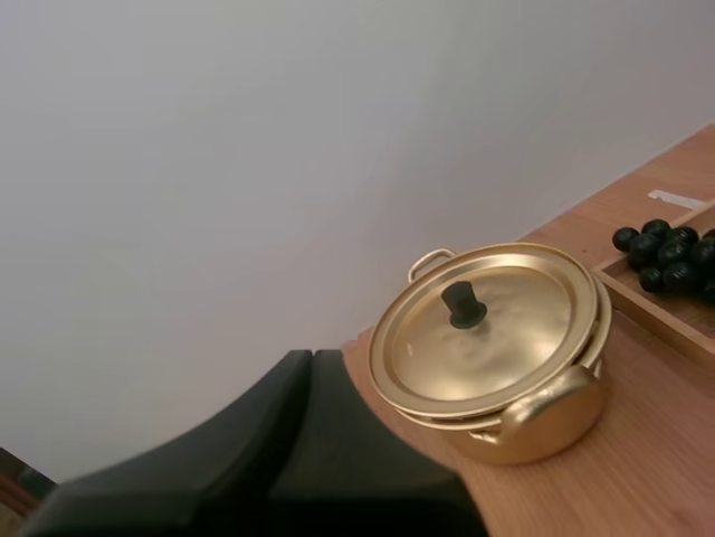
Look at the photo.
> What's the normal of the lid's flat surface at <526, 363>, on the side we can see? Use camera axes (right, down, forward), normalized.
x=-0.51, y=-0.76, z=-0.40
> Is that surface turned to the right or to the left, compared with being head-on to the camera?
Left.
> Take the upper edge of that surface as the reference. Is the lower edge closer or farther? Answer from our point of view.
Closer.
